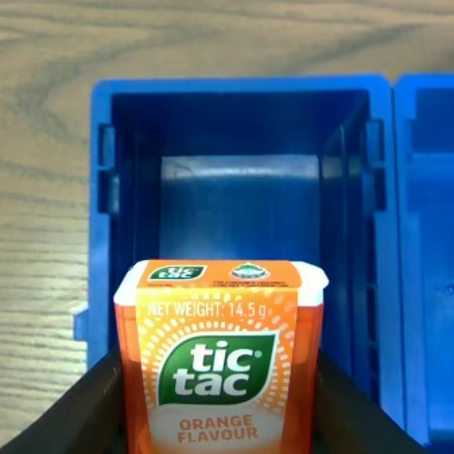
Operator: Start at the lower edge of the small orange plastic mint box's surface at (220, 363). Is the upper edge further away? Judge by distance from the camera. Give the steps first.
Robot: Normal (right, down, forward): [0.00, 0.27, -0.96]
Result: no
